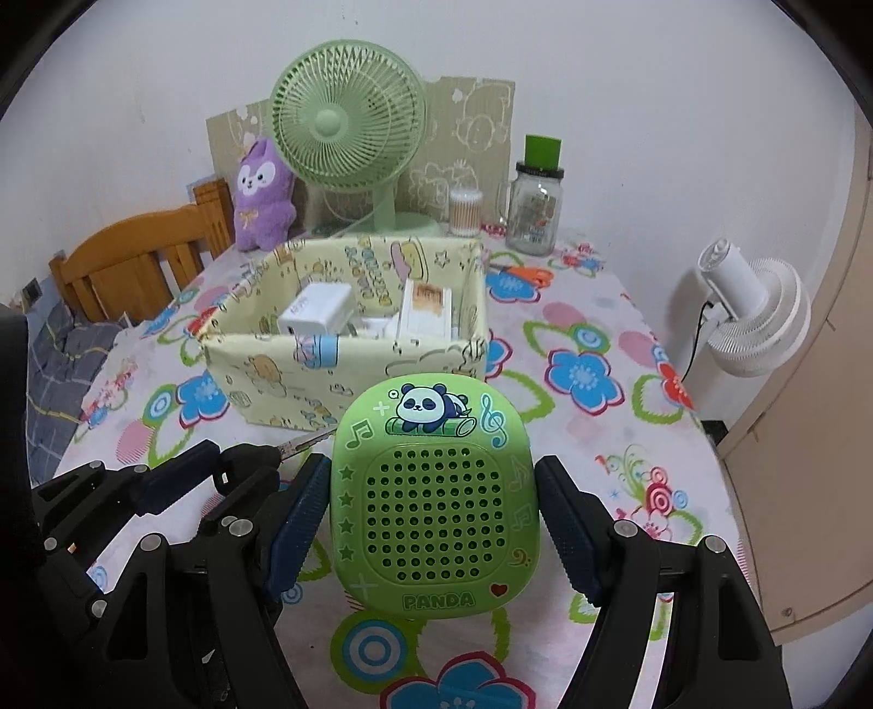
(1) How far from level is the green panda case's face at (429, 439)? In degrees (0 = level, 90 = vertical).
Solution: 15°.
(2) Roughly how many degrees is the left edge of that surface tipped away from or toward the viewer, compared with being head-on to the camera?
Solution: 1° toward.
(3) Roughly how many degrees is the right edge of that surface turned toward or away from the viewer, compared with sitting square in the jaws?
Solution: 1° away.
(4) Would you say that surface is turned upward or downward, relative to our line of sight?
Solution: Up.
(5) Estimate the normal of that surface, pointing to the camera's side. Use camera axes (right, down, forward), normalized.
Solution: (0.03, -0.55, -0.83)
